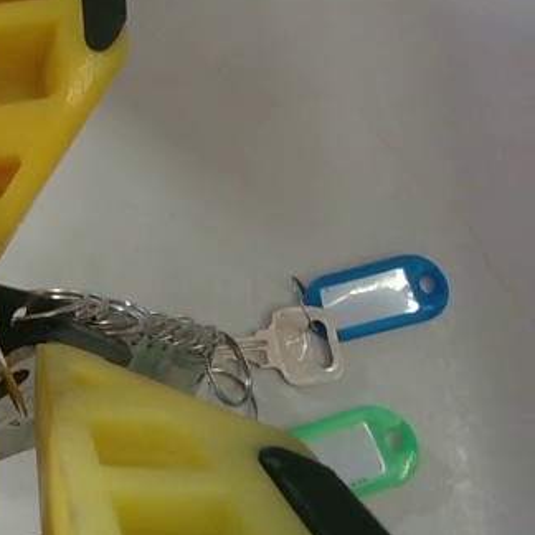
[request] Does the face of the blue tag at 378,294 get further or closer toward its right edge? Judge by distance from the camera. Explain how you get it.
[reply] Normal (right, down, forward): (0.25, -0.23, -0.94)
Result: Further.
